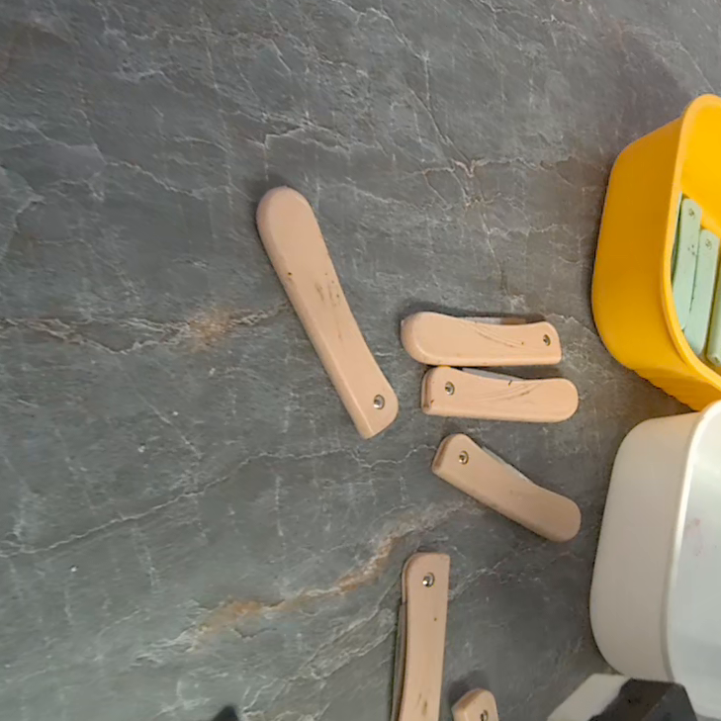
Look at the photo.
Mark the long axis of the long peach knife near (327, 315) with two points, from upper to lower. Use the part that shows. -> (267, 191) and (382, 431)
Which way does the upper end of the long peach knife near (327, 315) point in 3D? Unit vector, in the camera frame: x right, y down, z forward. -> (-0.43, -0.88, -0.19)
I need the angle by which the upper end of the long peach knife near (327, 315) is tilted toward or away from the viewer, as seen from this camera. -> 7° toward the viewer.
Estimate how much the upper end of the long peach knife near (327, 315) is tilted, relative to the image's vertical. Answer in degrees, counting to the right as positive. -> -26
